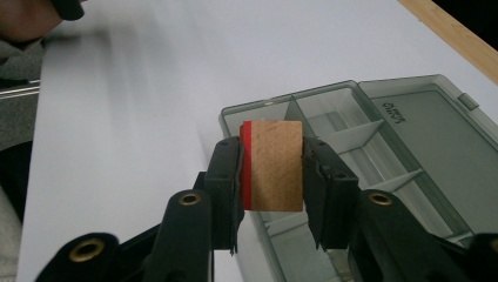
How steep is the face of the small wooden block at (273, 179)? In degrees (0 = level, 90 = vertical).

34°.

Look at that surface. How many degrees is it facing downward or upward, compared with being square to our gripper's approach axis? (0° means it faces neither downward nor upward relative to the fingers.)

17° upward.

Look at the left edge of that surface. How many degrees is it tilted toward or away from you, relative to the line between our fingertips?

3° away from me.

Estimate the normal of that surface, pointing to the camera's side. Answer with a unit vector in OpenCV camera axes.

(-0.05, 0.02, -1.00)

